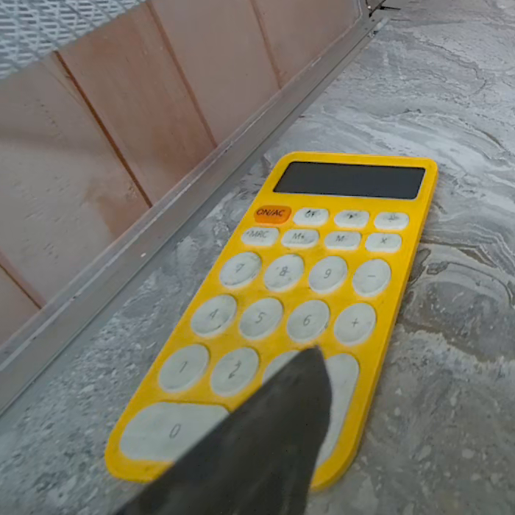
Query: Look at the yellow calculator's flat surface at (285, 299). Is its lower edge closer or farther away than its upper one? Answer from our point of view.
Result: Closer.
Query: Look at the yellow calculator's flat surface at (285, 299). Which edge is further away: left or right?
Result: The left edge.
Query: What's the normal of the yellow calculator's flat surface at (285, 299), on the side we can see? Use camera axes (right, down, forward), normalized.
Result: (-0.36, -0.58, -0.73)
